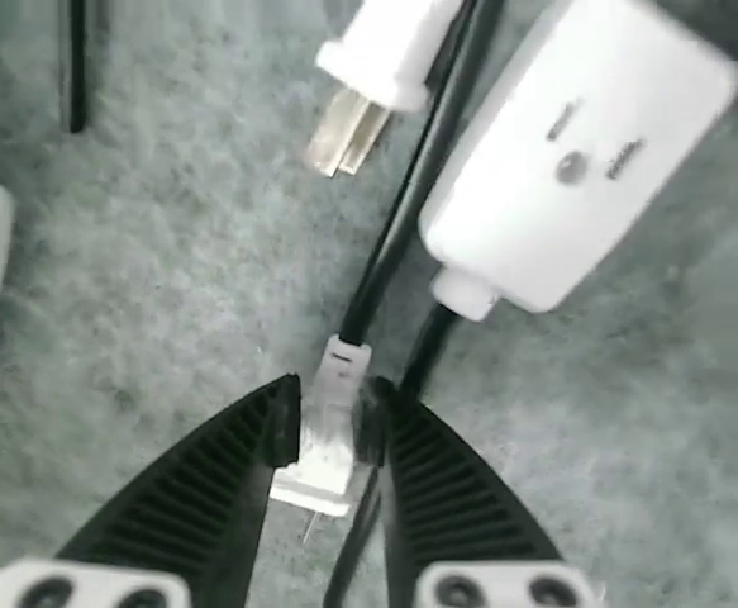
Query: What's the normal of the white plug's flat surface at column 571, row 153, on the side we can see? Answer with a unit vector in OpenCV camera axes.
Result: (-0.03, 0.33, -0.94)
